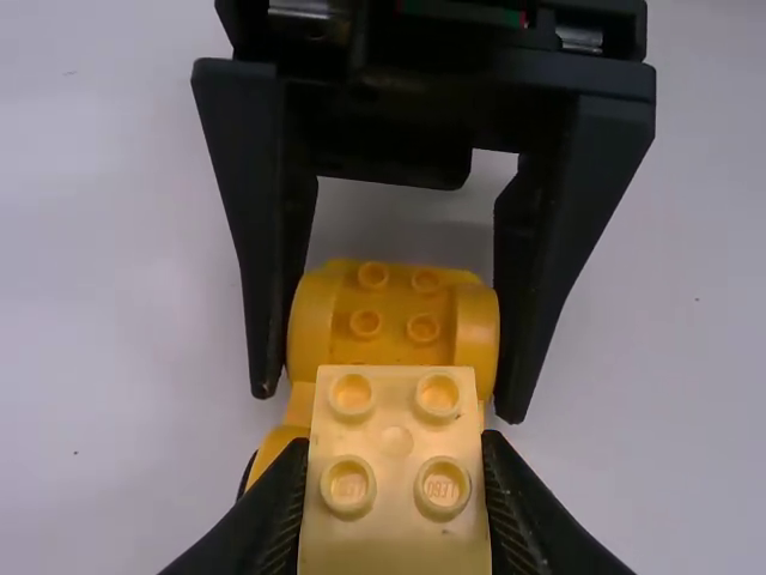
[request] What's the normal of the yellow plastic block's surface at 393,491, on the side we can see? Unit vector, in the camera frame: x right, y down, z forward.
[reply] [0.00, -0.57, -0.82]
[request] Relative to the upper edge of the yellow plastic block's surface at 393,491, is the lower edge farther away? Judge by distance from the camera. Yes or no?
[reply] no
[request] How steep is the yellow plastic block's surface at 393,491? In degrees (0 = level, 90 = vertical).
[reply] 2 deg
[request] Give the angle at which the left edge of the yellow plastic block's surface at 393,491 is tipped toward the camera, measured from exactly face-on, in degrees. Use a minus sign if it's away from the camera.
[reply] 1
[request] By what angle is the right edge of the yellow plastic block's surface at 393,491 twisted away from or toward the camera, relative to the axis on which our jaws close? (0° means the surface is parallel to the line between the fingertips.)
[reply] away from the camera by 2 deg
